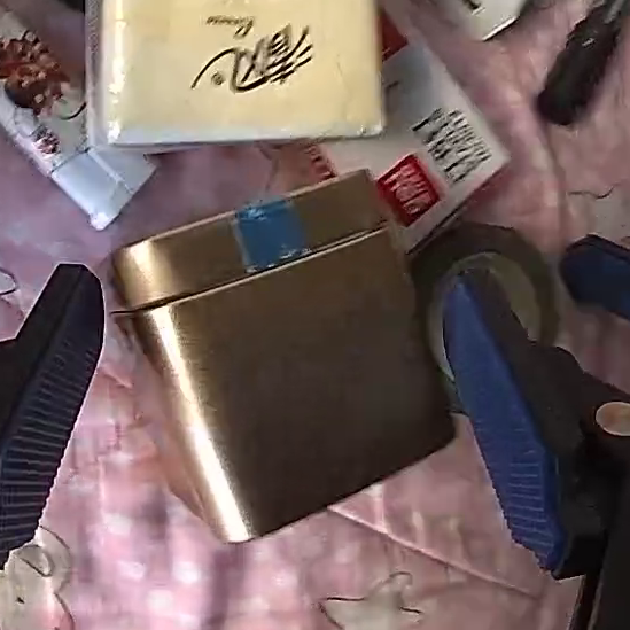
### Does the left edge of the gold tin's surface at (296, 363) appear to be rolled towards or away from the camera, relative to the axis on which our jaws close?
towards the camera

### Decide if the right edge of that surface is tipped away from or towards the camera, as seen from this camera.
away from the camera

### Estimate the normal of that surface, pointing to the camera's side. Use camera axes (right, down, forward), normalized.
[0.37, 0.01, -0.93]

